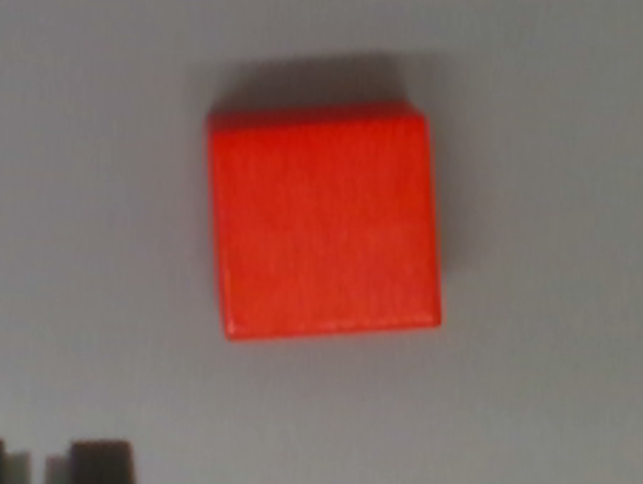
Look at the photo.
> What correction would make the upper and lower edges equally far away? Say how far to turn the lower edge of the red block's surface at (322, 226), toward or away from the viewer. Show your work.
Normal (right, down, forward): x=0.15, y=0.23, z=-0.96
Result: Turn it toward the viewer by 13°.
